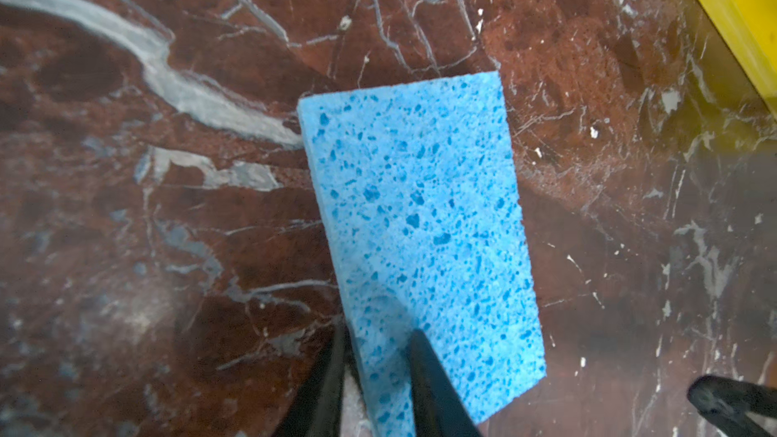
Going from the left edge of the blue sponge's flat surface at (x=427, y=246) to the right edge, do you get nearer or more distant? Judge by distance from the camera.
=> More distant.
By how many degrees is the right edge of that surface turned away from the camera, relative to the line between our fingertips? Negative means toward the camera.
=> 21
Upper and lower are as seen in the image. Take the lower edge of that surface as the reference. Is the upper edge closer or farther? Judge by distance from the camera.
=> Closer.
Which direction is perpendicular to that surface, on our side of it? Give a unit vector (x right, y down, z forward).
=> (0.41, 0.13, -0.91)
